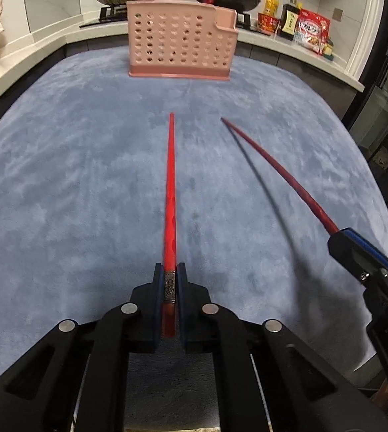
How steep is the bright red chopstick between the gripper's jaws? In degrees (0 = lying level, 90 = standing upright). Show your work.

Ends: upper (171, 112); lower (169, 336)
Axis, lower to upper (right, down, forward): (-0.06, -0.82, 0.56)
Up: (0.16, -0.47, -0.87)
Result: 6 deg

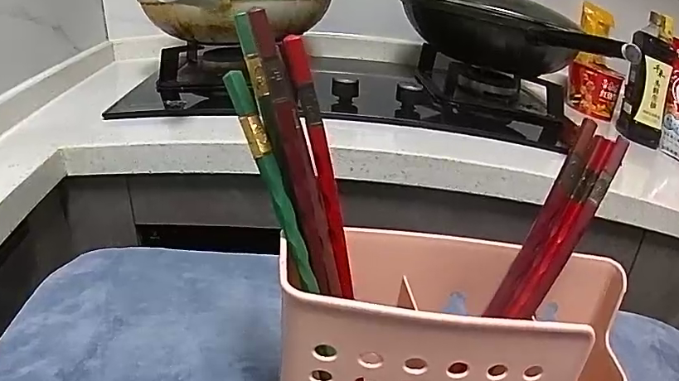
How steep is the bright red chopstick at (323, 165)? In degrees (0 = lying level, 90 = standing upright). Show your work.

Ends: upper (290, 35); lower (348, 298)
Axis, lower to upper (right, down, forward): (-0.16, -0.92, -0.35)
Up: (0.10, -0.90, -0.42)
Result: 75 deg

